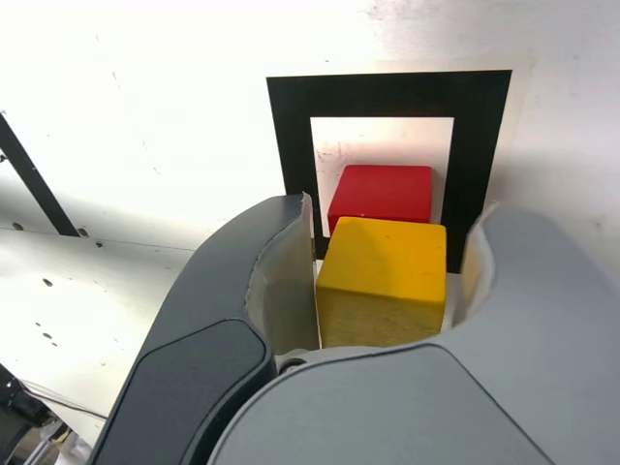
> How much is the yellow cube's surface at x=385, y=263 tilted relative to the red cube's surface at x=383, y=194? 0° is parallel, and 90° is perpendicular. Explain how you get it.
Normal (right, down, forward): [-0.12, -0.74, -0.67]
Other normal: [-0.11, -0.78, -0.62]
Result: 4°
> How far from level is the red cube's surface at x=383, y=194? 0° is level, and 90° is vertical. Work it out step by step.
Normal (right, down, forward): [-0.11, -0.78, -0.62]
Up: [-0.26, 0.62, -0.74]
Result: 90°
